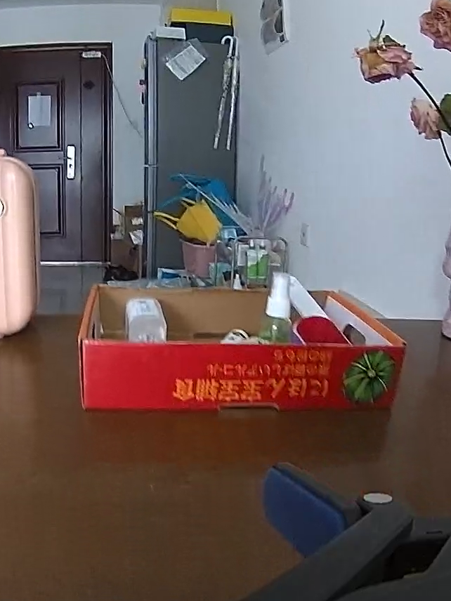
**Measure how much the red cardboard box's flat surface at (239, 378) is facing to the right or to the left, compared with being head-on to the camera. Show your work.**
Normal (right, down, forward): x=0.17, y=0.31, z=-0.94
Result: right by 12 deg

